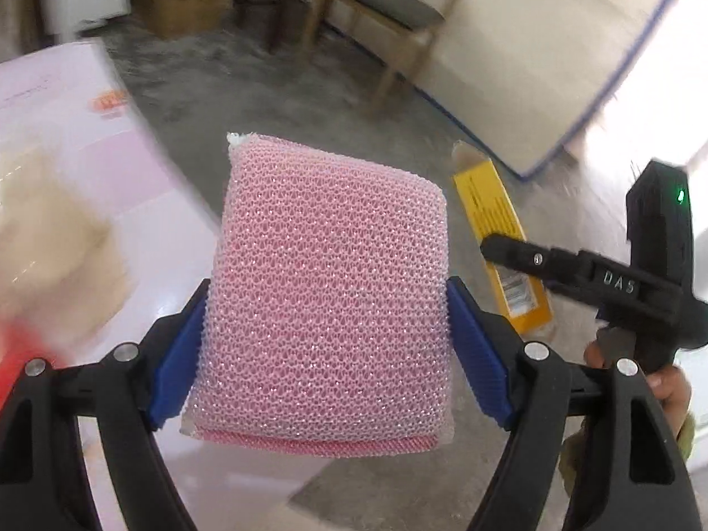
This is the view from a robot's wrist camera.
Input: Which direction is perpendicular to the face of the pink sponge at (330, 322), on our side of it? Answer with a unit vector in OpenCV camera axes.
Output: [0.22, -0.26, -0.94]
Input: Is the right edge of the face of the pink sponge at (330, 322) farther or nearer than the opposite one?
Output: Farther.
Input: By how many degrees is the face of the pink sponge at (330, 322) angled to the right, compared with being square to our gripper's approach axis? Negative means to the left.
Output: 11
